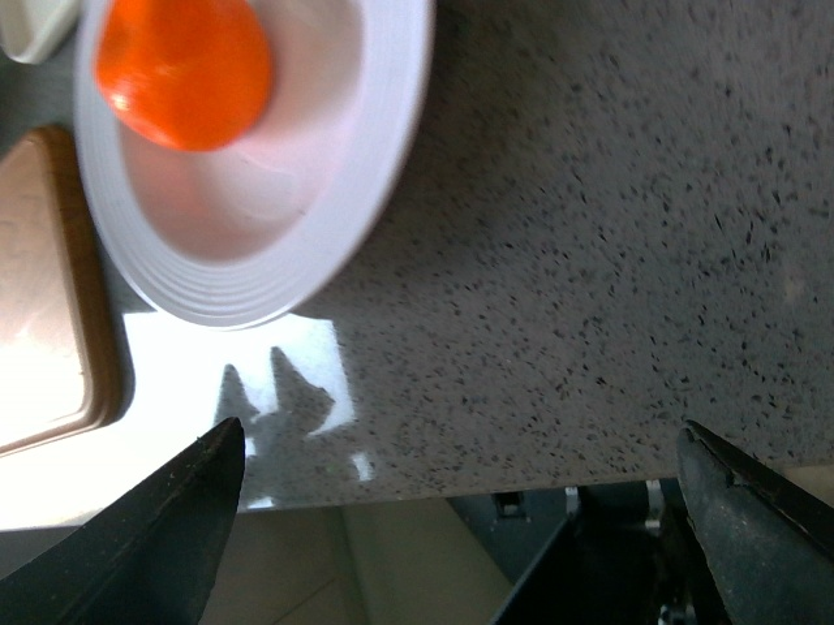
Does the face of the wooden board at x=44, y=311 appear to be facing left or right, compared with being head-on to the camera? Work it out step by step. Normal (right, down, forward): x=-0.52, y=0.07, z=-0.85
Result: Left.
